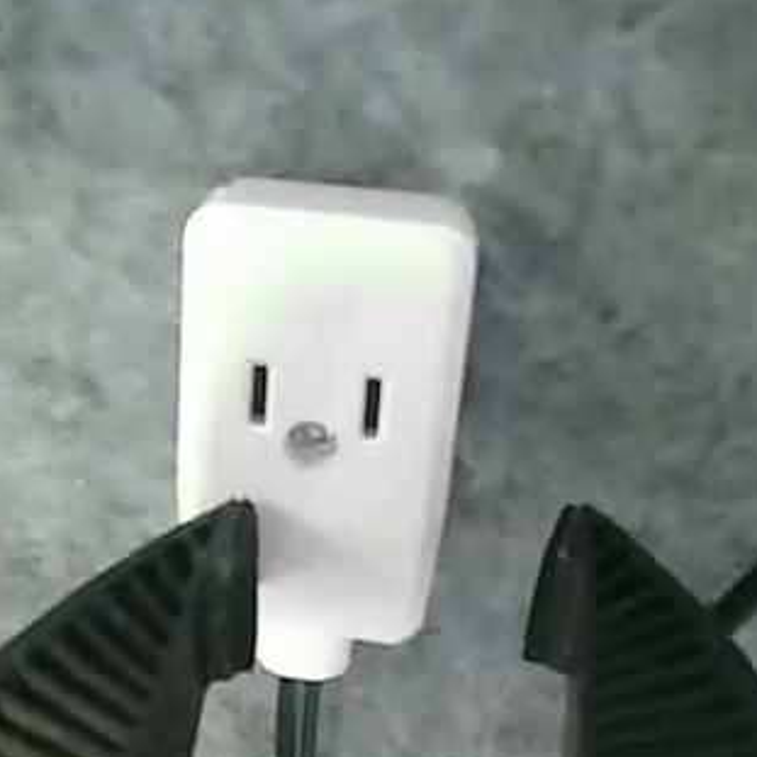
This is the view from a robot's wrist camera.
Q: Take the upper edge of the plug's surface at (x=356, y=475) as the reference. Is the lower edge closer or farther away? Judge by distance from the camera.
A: farther away
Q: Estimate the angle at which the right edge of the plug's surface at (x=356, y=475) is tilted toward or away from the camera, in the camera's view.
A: 12° toward the camera
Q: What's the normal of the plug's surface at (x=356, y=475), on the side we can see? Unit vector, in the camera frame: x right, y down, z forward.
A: x=-0.17, y=0.26, z=-0.95
